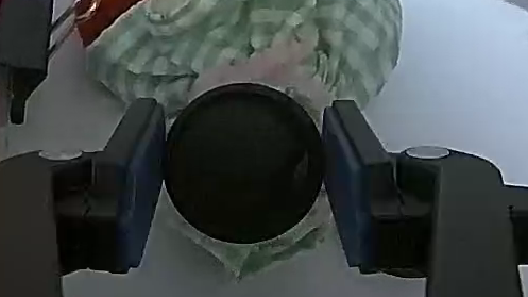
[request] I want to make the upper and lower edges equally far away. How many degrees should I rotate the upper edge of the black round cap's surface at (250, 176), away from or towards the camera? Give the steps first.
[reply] Normal (right, down, forward): x=0.01, y=0.10, z=-0.99
Result: turn it 8 degrees away from the camera
